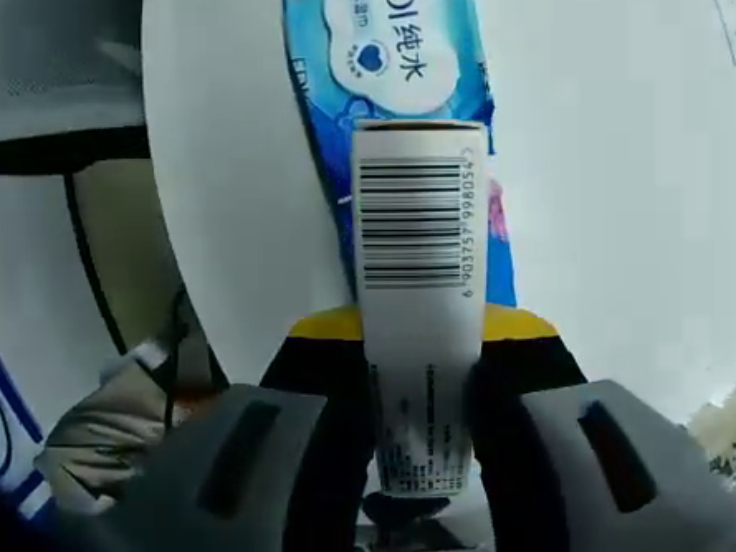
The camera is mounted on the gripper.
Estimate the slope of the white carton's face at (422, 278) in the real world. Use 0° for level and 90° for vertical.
2 deg
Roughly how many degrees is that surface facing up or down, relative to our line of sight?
down by 19 deg
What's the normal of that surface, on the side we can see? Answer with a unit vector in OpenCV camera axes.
[-0.10, 0.31, -0.94]
